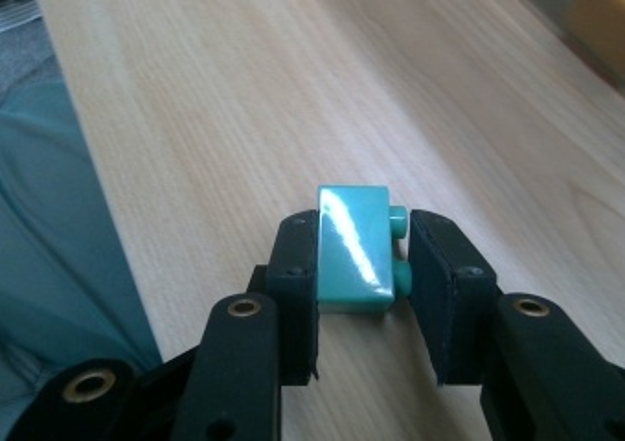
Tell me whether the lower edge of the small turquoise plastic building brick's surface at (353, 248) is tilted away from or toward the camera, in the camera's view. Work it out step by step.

Normal (right, down, forward): (-0.05, -0.44, -0.90)
Result: toward

